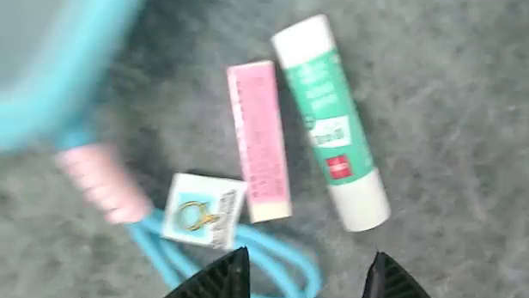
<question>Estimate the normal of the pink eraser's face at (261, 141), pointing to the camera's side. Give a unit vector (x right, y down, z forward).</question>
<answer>(-0.01, 0.17, -0.98)</answer>
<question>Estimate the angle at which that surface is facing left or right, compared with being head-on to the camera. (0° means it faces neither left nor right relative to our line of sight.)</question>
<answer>1° left.</answer>
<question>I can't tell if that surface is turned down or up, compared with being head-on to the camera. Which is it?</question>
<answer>Down.</answer>
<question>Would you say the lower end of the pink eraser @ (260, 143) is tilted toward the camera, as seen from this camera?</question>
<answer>No.</answer>
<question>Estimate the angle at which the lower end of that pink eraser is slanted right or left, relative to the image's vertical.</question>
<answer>9° right.</answer>
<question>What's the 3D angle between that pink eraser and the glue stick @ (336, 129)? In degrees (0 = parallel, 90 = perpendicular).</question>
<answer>14°.</answer>
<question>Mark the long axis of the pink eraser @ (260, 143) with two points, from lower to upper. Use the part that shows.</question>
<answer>(272, 219) and (247, 63)</answer>
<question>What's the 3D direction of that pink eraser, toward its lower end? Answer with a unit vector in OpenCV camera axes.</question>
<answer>(0.15, 0.97, 0.17)</answer>
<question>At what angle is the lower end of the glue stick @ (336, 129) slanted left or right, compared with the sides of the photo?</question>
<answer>19° right.</answer>
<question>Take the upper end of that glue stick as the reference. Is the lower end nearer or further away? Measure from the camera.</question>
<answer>Further away.</answer>
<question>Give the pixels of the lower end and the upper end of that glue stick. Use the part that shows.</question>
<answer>(371, 228) and (298, 22)</answer>
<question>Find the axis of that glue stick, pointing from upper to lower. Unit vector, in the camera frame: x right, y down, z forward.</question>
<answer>(0.38, 0.91, 0.15)</answer>
